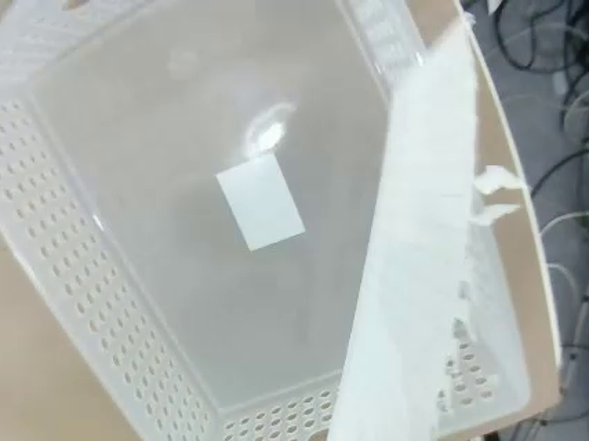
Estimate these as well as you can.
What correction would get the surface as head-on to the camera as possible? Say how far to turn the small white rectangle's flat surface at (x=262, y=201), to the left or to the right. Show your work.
Normal (right, down, forward): x=-0.02, y=0.30, z=-0.95
Result: turn it right by 5 degrees

